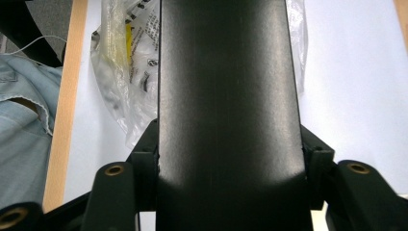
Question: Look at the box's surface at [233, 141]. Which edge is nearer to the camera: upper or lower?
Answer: lower

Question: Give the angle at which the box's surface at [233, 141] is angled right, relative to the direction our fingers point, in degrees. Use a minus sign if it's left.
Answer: 0

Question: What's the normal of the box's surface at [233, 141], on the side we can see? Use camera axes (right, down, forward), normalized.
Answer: x=0.01, y=-0.30, z=-0.95

